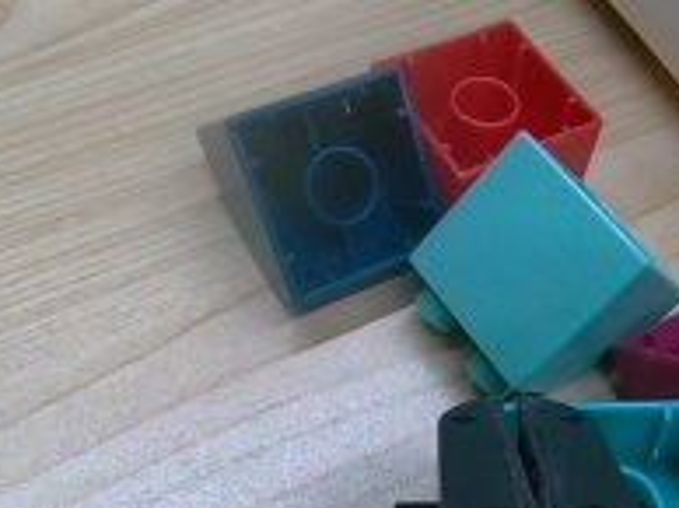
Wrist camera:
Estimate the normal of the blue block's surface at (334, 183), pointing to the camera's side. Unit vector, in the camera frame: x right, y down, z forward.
(0.30, 0.15, -0.94)
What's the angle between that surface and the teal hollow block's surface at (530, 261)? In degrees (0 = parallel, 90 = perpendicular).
57°
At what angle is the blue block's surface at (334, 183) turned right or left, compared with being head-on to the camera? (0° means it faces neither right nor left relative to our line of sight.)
17° right
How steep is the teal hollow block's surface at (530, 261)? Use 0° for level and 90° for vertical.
43°
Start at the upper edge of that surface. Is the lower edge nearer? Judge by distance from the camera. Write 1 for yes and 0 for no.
1
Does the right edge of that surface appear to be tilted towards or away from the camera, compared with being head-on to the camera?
towards
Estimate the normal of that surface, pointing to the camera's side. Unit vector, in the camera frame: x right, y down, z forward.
(-0.59, -0.15, -0.80)
